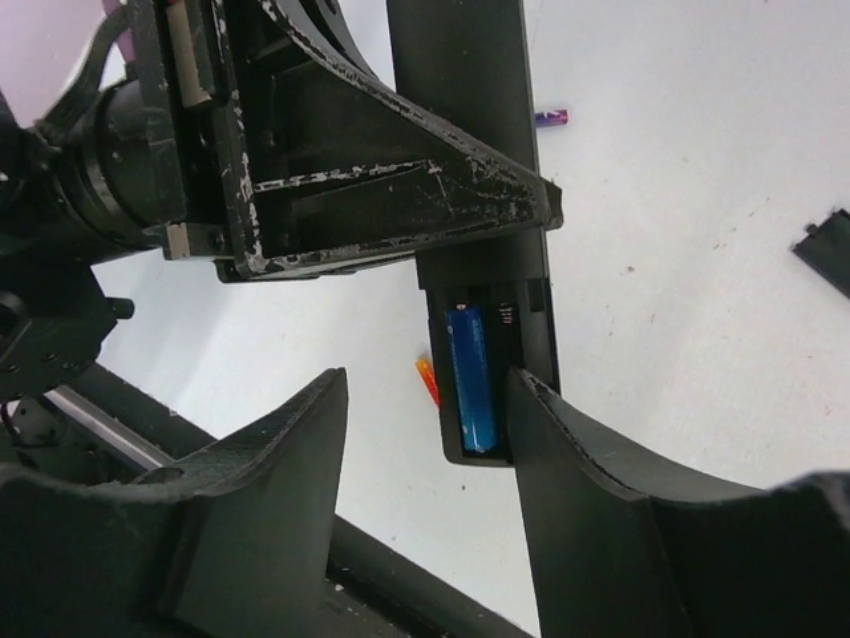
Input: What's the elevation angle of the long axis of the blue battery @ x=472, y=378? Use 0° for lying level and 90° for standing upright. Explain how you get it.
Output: Ends: upper x=461, y=306; lower x=483, y=452
Axis, lower to upper (right, down, forward): [-0.16, -0.98, -0.11]
Up: [-0.25, -0.17, -0.95]
Result: 18 degrees.
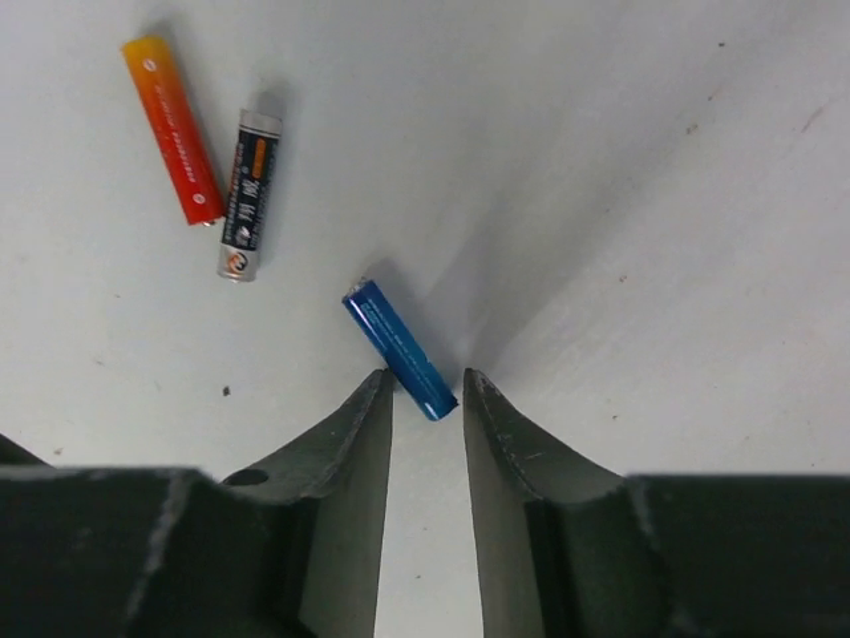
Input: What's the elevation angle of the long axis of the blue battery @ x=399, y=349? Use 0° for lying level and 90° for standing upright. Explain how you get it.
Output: Ends: upper x=354, y=284; lower x=445, y=415
Axis, lower to upper (right, down, forward): [-0.54, -0.81, -0.24]
Up: [-0.02, 0.34, -0.94]
Result: 2 degrees.
